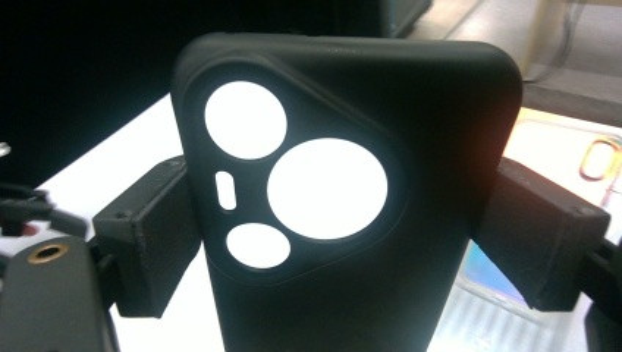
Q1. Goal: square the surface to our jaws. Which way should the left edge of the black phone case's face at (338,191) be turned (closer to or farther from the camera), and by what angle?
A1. turn it closer to the camera by 1°

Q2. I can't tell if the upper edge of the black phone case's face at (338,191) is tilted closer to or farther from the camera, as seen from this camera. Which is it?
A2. closer

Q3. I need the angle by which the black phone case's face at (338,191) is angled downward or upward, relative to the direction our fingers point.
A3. down by 5°

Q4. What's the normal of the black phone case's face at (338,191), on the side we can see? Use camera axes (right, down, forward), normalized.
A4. [-0.01, 0.39, -0.92]

